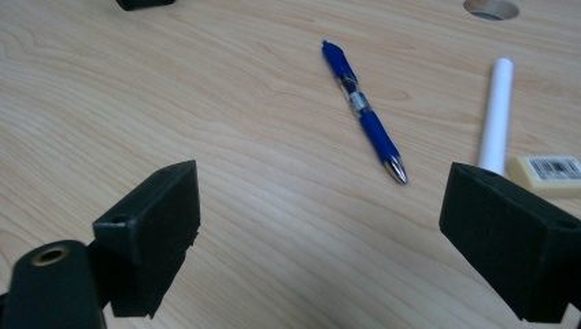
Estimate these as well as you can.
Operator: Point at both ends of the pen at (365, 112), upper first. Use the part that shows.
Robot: (325, 40) and (403, 184)
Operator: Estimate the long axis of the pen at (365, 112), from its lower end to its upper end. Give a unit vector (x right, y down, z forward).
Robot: x=-0.22, y=-0.78, z=0.58
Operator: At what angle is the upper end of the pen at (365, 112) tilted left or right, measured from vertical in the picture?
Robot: 28° left
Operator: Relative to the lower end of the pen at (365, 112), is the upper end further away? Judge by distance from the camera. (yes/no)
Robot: yes
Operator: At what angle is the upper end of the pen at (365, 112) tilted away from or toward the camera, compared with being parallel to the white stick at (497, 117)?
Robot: 6° toward
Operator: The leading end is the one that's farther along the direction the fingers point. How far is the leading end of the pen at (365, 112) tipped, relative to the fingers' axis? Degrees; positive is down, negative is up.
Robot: -35
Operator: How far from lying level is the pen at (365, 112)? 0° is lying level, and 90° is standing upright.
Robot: 0°
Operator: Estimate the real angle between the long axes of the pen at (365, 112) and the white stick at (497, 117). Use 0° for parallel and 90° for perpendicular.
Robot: 39°
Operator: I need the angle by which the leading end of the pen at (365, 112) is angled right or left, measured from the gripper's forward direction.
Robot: 15° left
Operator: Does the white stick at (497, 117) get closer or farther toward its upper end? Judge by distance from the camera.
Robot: farther
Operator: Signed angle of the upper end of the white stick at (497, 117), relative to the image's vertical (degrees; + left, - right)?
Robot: -7
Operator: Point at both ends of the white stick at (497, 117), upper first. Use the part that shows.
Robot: (504, 57) and (490, 173)
